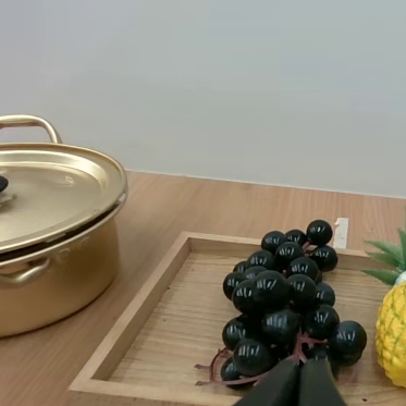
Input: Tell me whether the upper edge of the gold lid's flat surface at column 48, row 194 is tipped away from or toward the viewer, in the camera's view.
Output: away from the viewer
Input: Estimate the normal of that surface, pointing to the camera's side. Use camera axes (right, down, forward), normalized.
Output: x=-0.06, y=-0.90, z=-0.44
